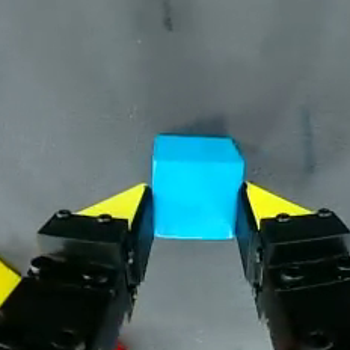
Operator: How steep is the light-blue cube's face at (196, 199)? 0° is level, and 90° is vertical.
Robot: 2°
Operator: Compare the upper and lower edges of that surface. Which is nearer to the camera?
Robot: Upper
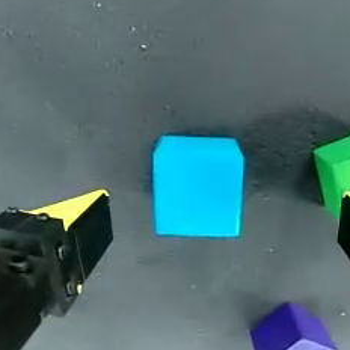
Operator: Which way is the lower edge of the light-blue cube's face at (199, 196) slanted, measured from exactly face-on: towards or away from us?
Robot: Away
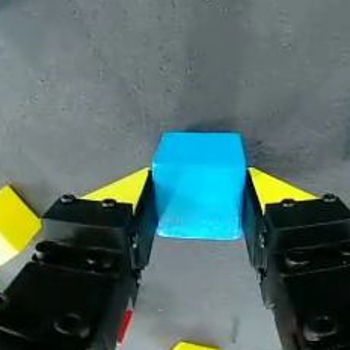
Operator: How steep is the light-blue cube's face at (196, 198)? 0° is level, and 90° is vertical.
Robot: 2°
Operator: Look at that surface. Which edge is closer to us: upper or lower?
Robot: Upper
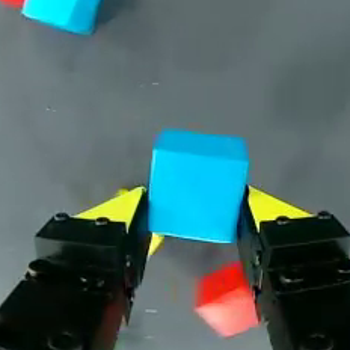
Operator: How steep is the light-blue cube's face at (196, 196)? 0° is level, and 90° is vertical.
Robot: 1°
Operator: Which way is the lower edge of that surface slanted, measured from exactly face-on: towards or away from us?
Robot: Away
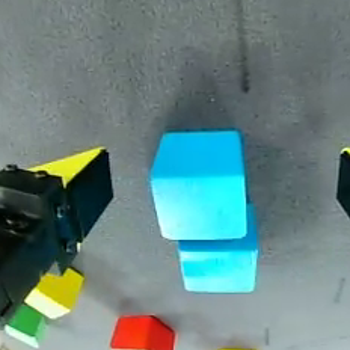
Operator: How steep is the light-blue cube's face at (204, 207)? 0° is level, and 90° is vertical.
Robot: 4°
